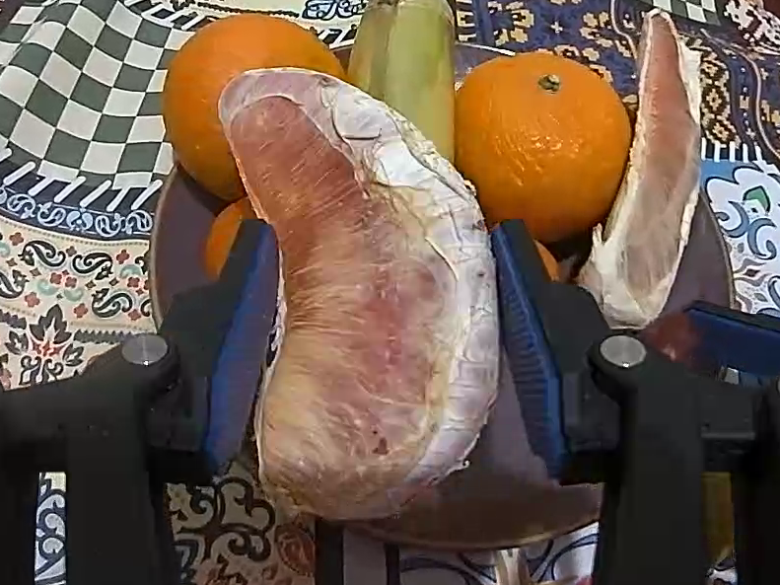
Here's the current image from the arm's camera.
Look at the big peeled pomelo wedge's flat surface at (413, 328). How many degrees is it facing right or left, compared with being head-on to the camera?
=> 8° left
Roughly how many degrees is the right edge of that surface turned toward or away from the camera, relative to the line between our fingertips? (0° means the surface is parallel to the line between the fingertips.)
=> 11° toward
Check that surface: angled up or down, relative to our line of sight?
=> up
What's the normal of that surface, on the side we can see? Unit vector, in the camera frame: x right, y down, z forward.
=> (-0.17, -0.22, -0.96)
